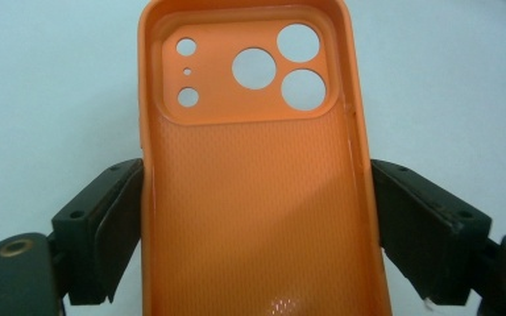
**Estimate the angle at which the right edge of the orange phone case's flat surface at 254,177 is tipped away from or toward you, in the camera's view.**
Away by 6°

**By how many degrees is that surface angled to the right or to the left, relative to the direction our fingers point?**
0°

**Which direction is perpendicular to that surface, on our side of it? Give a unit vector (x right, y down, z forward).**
x=0.10, y=-0.15, z=-0.98

